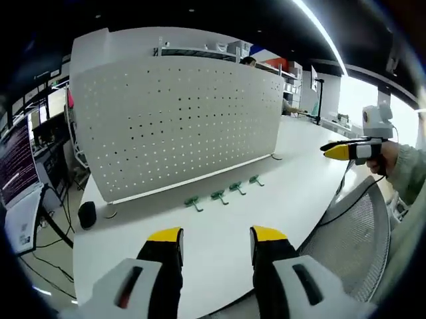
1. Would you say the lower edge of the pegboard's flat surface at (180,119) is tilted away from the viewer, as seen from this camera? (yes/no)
yes
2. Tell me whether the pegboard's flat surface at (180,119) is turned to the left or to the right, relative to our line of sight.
to the right
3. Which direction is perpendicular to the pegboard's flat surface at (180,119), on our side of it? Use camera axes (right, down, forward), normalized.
x=0.51, y=0.41, z=-0.76
